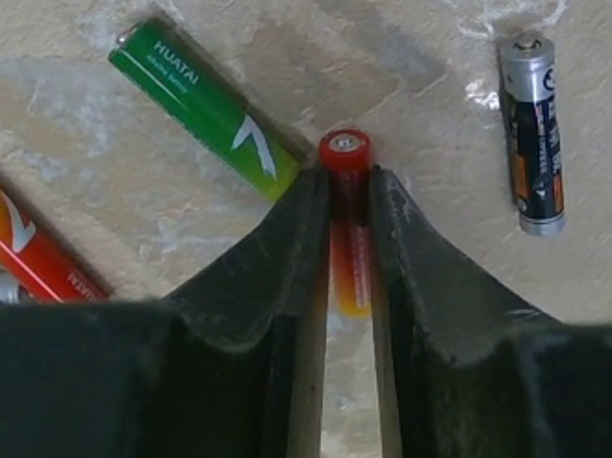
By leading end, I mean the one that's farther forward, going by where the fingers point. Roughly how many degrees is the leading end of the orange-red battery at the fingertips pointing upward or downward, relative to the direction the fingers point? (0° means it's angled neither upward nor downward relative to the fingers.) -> up by 61°
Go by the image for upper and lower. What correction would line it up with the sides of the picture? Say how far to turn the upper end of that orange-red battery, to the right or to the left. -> turn it right by 2°
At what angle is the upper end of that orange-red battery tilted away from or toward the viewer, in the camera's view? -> toward by 32°
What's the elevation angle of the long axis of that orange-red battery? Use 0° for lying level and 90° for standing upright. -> 7°
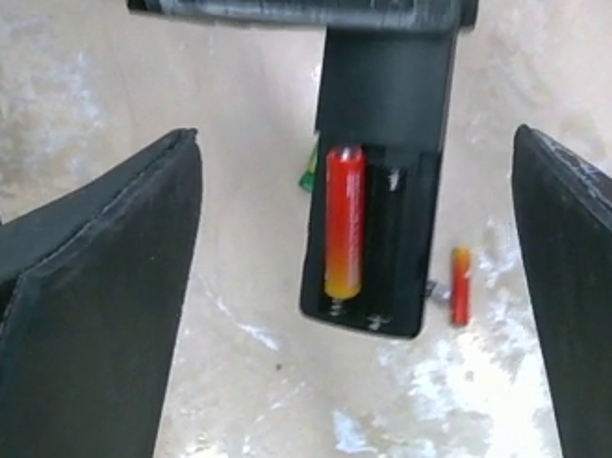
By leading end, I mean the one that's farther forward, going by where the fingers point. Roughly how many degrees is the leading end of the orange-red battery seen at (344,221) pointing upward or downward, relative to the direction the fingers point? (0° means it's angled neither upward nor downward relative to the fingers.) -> up by 38°
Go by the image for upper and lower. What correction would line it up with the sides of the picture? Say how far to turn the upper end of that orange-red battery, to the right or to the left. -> turn it left by 2°
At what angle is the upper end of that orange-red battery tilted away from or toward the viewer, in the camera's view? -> toward by 11°
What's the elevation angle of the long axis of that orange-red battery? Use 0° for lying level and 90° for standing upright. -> 24°
